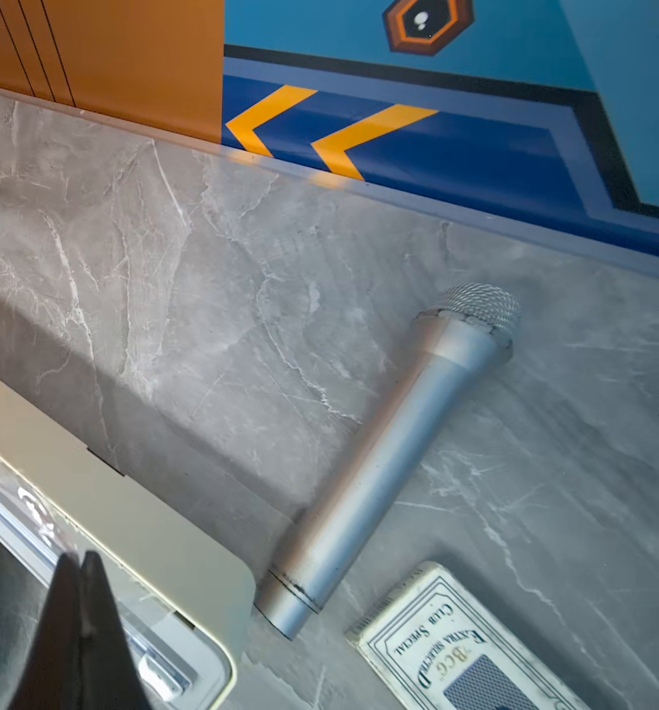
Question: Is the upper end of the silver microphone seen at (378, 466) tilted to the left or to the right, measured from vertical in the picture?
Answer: to the right

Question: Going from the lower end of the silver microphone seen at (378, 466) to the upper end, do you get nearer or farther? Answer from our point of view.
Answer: farther

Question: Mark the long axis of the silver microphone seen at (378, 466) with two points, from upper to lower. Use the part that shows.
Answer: (493, 285) and (275, 627)

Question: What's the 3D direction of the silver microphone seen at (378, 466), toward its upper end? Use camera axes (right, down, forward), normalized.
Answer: (0.48, -0.80, 0.36)

